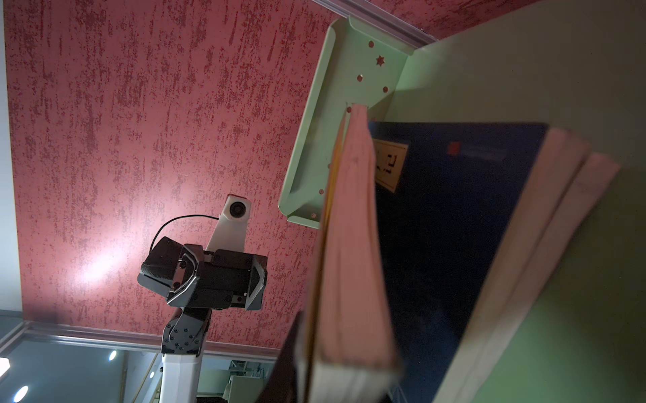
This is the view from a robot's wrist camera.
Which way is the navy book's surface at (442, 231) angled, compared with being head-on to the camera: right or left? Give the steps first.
Normal (right, down, forward): x=-0.97, y=-0.15, z=-0.20
Result: Left
